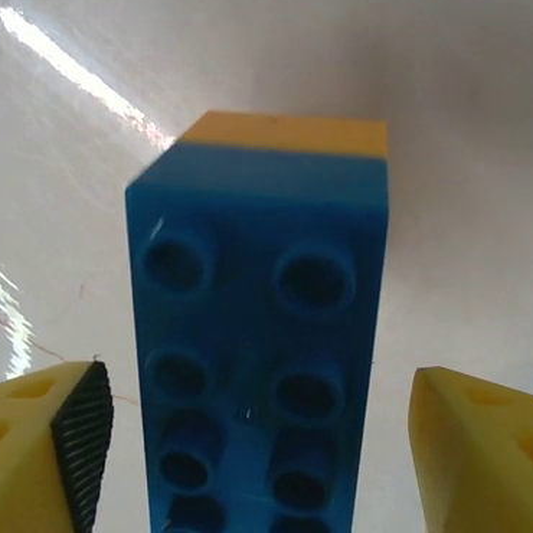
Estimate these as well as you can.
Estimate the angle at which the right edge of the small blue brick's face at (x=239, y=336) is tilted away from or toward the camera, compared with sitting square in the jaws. Toward by 10 degrees.
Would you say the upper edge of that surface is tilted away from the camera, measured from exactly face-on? No.
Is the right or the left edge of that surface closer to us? Right.
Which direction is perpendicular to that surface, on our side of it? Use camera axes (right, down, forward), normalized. [-0.16, 0.47, -0.87]
